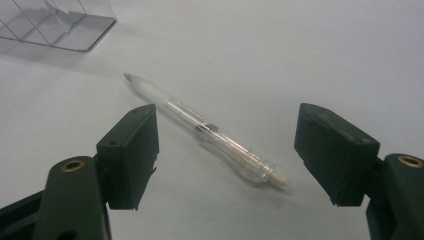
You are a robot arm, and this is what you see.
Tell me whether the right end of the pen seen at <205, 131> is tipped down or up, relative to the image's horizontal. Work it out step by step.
Ends: right <285, 191>; left <125, 72>
Result: down
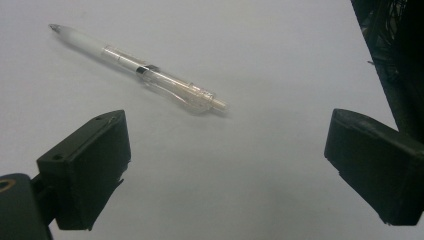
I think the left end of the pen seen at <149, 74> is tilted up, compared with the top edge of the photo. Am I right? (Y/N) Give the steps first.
Ends: left <50, 23>; right <224, 112>
Result: Y
